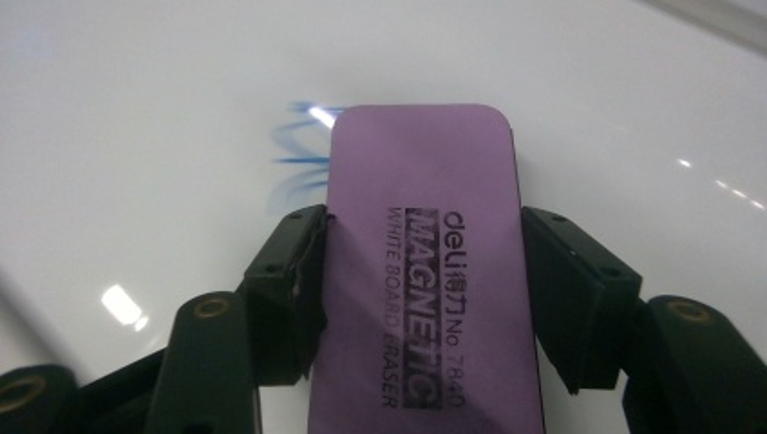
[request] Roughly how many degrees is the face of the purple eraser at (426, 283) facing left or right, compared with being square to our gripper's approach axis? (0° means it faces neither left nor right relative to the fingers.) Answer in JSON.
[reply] {"direction": "left", "degrees": 5}
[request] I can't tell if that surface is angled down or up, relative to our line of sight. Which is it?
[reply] up
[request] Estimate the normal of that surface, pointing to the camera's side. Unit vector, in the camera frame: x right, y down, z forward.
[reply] x=-0.06, y=-0.30, z=-0.95
